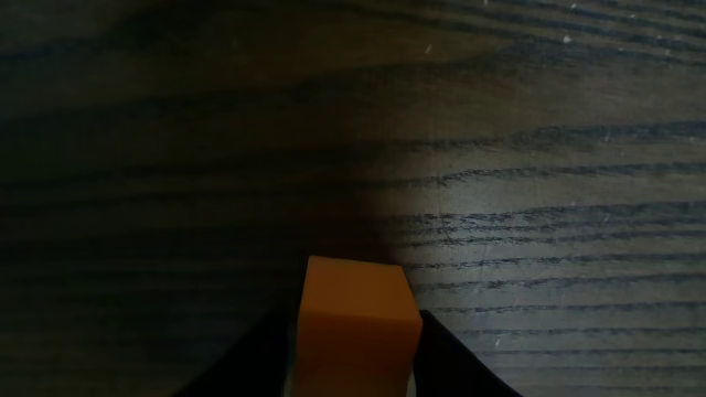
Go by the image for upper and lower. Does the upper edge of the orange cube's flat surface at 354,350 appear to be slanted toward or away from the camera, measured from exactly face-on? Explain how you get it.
Normal (right, down, forward): (0.06, 0.20, -0.98)
Result: Toward.
